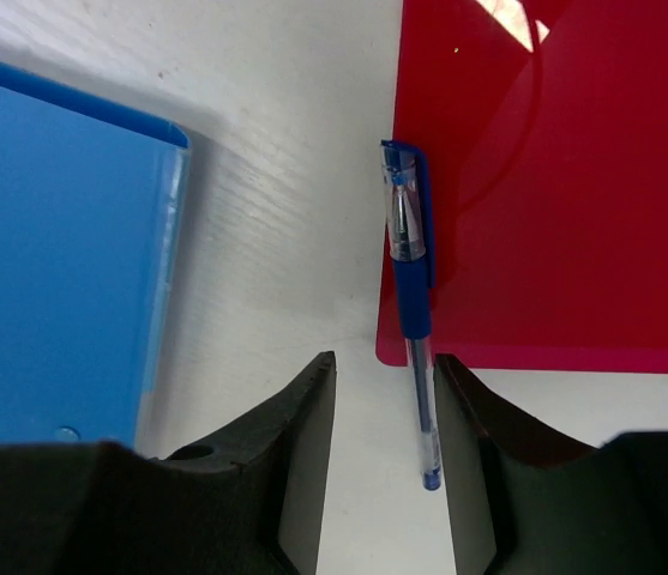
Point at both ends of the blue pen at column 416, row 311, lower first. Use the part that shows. column 432, row 489 and column 401, row 140
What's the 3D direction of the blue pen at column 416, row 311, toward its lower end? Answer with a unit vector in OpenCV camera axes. (0.17, 0.83, 0.53)
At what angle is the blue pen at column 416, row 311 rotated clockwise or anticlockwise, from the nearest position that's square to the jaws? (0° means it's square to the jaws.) Anticlockwise by 6 degrees
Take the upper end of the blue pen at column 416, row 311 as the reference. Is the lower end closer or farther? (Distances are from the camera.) Farther
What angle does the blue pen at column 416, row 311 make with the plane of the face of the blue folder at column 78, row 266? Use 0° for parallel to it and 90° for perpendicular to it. 5 degrees
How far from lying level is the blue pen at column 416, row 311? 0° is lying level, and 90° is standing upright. 3 degrees
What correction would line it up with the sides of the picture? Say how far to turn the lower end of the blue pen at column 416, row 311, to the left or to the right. Turn it left by 5 degrees
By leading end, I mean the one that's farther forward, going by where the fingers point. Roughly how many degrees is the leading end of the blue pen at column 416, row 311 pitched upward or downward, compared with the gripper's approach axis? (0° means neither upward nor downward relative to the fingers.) Up by 75 degrees
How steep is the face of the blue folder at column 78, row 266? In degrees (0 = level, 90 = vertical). 4 degrees
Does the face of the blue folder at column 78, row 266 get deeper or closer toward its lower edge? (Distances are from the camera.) Deeper
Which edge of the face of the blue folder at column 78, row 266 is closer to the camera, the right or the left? Right
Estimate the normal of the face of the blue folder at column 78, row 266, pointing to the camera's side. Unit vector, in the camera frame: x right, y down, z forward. (-0.11, 0.47, -0.87)
